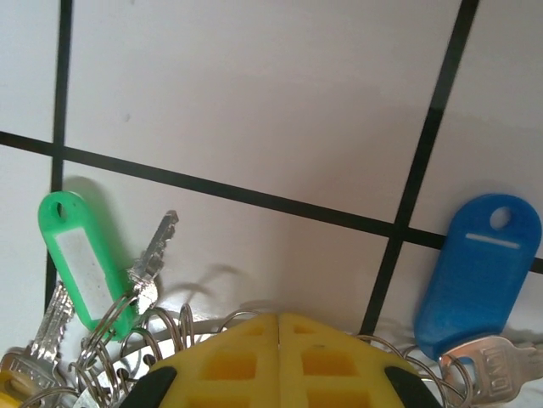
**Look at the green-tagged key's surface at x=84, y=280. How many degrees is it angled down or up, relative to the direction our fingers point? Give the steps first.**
Normal (right, down, forward): [-0.02, 0.17, -0.98]
Fingers: [0.00, -0.44, 0.90]
Result: 16° up

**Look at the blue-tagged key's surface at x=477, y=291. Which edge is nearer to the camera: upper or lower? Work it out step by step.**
Normal (right, down, forward): [-0.18, 0.23, -0.96]
Result: upper

